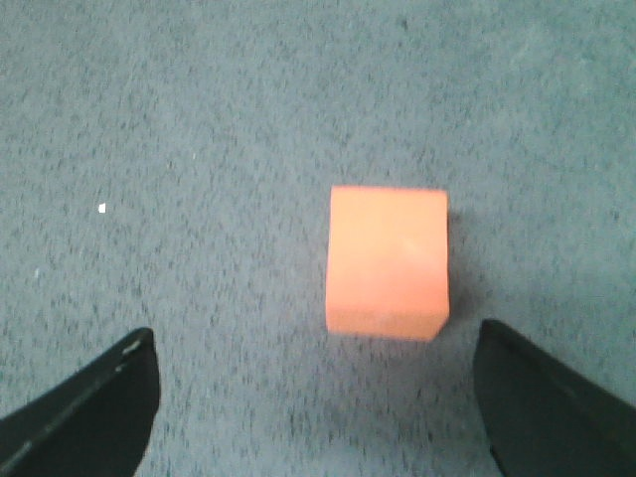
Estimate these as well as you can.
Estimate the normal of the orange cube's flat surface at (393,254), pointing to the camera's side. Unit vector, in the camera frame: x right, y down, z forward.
[-0.04, -0.39, -0.92]

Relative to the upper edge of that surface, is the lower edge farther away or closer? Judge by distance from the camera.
Closer

